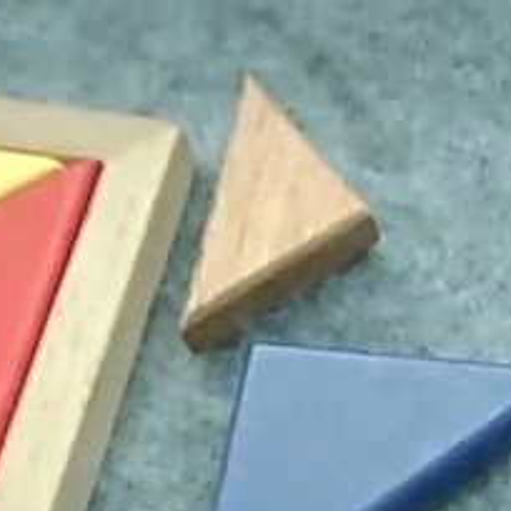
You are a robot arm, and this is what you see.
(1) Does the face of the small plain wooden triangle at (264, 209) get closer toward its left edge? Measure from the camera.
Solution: No
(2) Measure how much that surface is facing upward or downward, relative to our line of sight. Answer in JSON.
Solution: {"direction": "up", "degrees": 39}
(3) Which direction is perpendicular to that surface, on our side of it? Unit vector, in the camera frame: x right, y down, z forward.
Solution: x=-0.26, y=-0.58, z=-0.77
